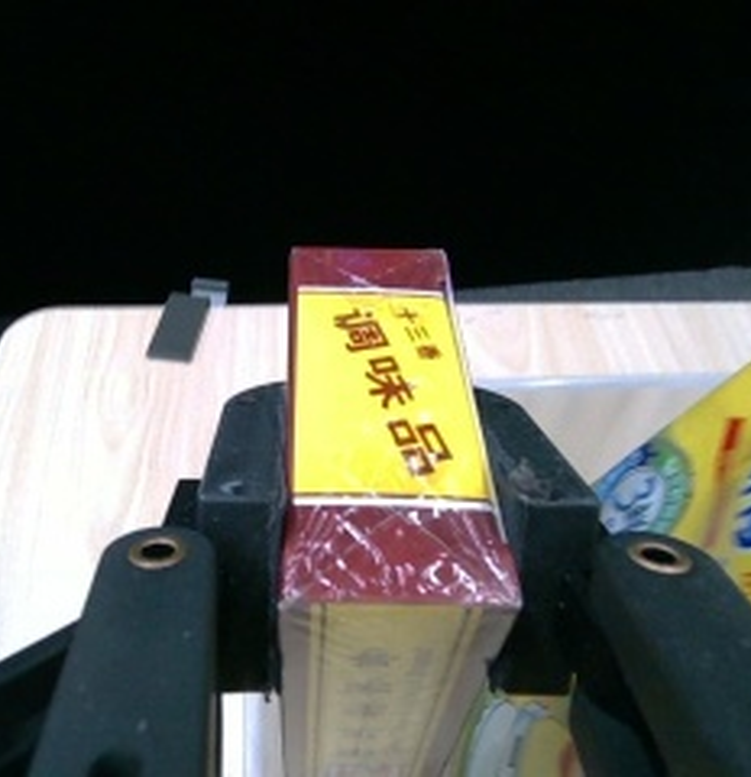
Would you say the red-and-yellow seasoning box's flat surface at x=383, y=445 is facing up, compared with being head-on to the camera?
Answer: yes
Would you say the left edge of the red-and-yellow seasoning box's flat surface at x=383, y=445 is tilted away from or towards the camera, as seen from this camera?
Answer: towards
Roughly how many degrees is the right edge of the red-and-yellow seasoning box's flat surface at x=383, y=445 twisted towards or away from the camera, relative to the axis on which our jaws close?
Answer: 1 deg away
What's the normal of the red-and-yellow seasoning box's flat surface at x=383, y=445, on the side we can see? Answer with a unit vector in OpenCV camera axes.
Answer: x=0.10, y=-0.67, z=-0.74
